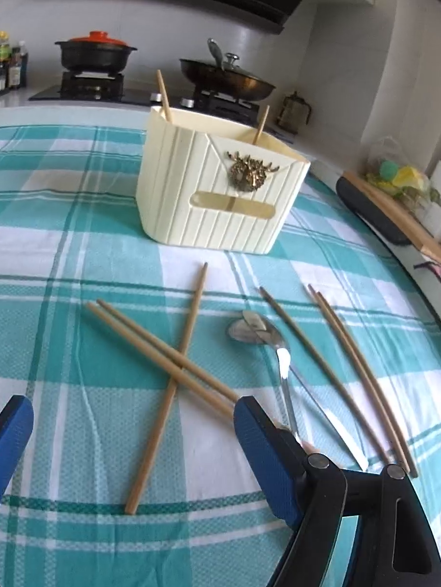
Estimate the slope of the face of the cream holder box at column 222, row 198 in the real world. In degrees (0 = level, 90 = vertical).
90 degrees
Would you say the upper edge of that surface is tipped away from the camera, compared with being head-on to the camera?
no
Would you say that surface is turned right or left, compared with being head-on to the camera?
right
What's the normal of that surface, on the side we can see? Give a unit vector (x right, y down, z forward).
(0.27, 0.72, -0.64)
